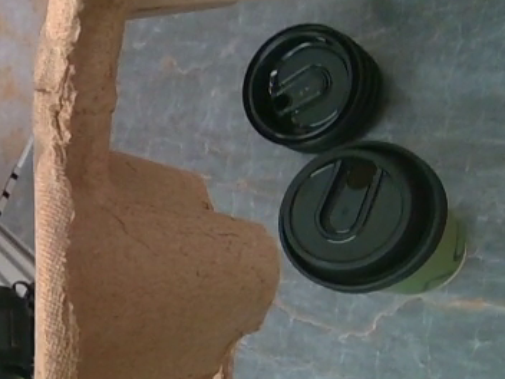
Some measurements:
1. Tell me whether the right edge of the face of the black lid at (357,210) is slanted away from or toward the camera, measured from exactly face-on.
Toward the camera
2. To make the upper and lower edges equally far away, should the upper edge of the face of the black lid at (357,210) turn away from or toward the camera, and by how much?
Turn it toward the camera by 13 degrees
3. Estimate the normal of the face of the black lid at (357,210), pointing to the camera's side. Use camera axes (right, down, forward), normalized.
[-0.52, -0.24, -0.82]
